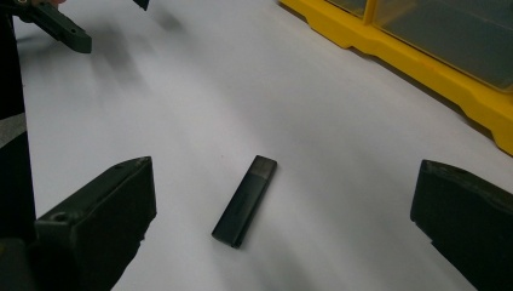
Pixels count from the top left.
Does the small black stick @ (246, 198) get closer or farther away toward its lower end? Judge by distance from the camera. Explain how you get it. Ends: lower (224, 242); upper (268, 157)
Axis, upper to lower (right, down, forward): x=-0.42, y=0.76, z=-0.50
Result: Closer
